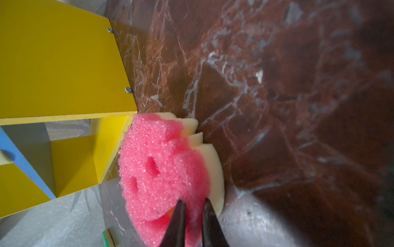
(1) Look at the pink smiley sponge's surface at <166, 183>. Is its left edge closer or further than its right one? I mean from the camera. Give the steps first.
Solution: Normal (right, down, forward): (-0.60, 0.06, -0.80)
Result: further
